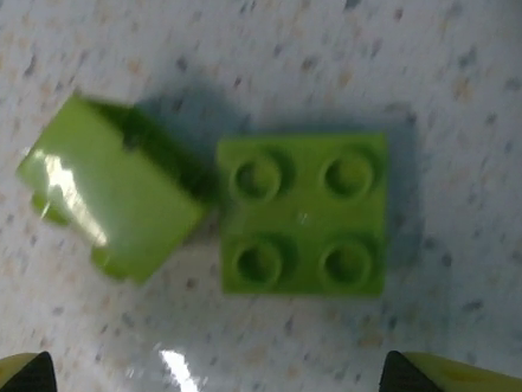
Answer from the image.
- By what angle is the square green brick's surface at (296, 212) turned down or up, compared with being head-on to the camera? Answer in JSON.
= {"direction": "down", "degrees": 8}
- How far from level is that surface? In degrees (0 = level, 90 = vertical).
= 1 deg
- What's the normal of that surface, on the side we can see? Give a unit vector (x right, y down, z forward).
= [-0.06, 0.10, -0.99]
